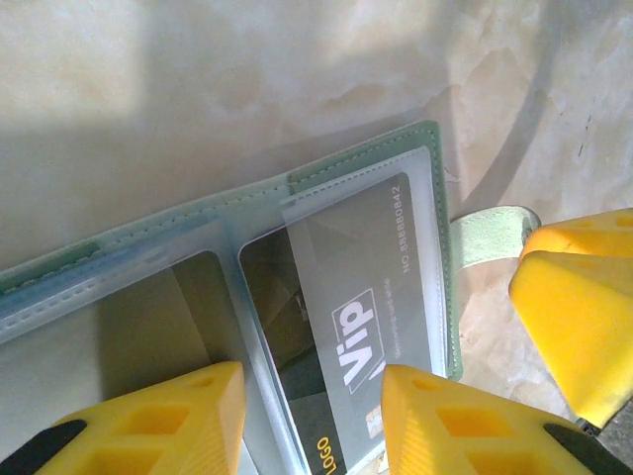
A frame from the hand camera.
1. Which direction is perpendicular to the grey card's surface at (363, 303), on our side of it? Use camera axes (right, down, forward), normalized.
x=0.59, y=0.19, z=-0.79
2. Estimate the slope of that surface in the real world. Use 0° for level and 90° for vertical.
1 deg
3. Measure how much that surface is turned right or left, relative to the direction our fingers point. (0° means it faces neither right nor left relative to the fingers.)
36 deg right
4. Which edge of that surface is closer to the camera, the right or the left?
left
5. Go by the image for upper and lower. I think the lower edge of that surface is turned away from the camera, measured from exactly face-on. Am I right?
yes
